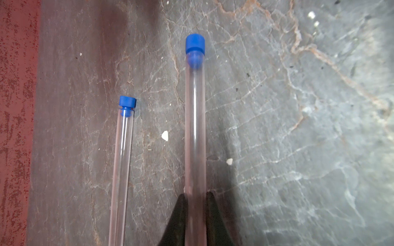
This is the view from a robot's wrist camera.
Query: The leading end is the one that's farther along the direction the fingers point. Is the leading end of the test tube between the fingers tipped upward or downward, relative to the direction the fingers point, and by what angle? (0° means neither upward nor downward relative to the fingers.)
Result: 52° upward.
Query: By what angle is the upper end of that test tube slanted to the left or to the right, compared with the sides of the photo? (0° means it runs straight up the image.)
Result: 1° to the right.
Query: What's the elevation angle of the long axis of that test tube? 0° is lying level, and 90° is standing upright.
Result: 6°.
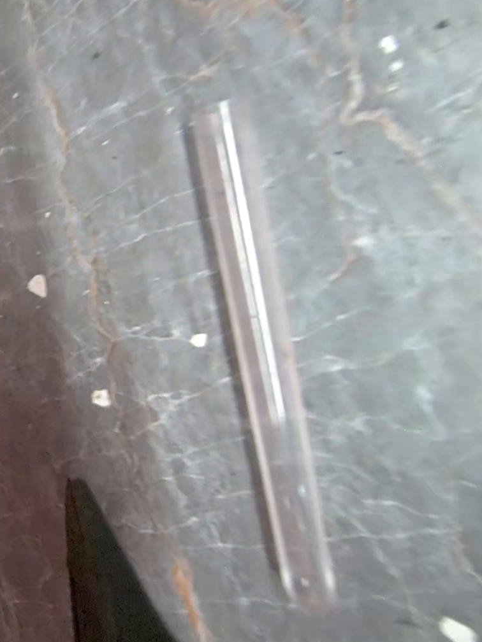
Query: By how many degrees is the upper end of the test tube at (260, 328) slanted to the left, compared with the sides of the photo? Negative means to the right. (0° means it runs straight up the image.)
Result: 10
